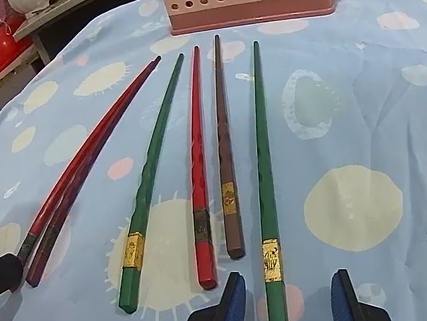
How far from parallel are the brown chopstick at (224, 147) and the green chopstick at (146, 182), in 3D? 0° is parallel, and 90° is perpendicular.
4°
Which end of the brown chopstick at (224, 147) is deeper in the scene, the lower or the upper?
upper
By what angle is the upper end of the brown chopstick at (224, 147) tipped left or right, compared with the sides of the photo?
5° left
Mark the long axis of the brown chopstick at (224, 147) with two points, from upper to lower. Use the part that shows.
(217, 35) and (237, 260)
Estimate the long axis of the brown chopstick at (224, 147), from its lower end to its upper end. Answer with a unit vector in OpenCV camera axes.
[-0.04, -0.67, 0.74]
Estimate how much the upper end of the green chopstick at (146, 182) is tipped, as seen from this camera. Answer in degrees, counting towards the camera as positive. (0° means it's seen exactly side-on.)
-50
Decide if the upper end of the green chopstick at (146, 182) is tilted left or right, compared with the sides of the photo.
right
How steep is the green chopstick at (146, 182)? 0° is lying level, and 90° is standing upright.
1°
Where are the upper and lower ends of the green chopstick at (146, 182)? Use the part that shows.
(182, 55) and (127, 313)
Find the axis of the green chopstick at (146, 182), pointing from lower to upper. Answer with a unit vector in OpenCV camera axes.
[0.03, -0.68, 0.73]
